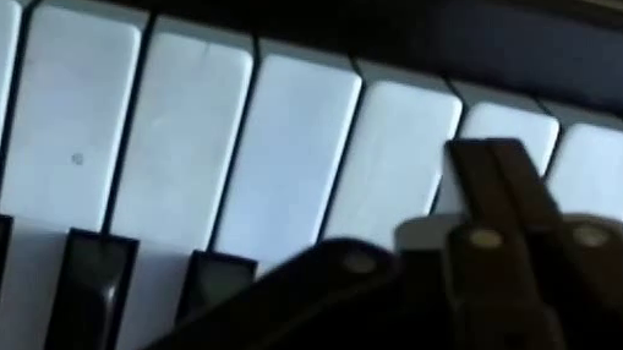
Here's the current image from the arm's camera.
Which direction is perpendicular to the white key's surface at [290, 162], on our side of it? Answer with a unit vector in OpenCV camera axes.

x=0.09, y=0.38, z=-0.92

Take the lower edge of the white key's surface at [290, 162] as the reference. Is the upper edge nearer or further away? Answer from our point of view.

nearer

